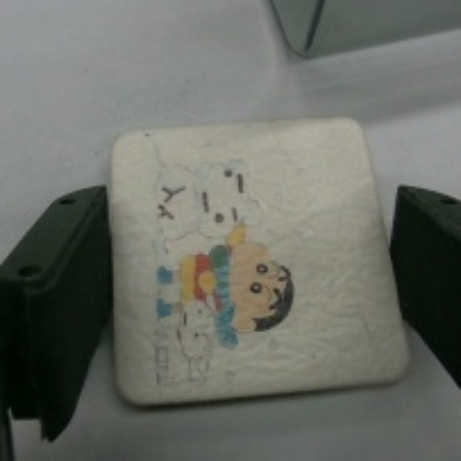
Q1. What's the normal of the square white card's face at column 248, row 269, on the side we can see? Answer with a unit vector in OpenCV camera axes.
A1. x=0.05, y=-0.21, z=-0.98

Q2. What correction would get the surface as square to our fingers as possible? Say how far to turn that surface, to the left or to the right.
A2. Turn it to the left by 1 deg.

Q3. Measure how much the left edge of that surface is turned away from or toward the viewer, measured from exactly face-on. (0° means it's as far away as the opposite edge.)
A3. Toward the viewer by 5 deg.

